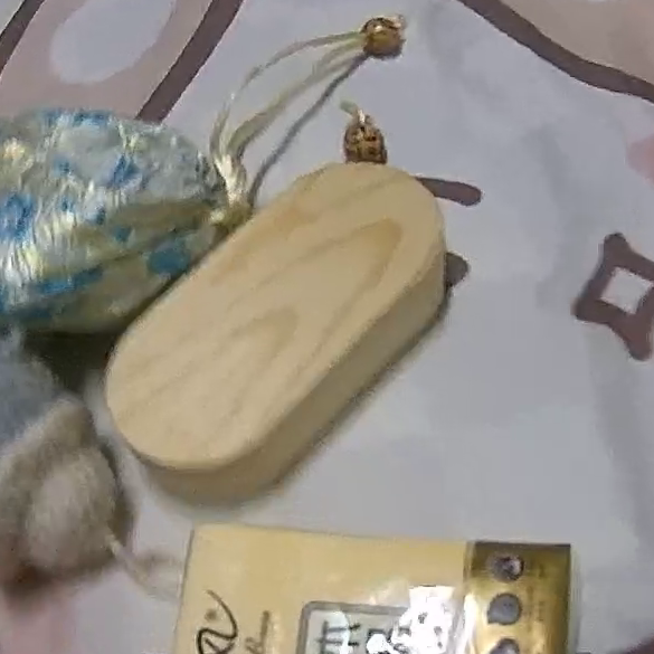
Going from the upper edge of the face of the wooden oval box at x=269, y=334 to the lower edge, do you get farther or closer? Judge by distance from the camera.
Closer.
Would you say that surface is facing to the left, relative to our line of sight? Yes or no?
Yes.
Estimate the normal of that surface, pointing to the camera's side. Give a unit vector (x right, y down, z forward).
(-0.11, -0.50, -0.86)
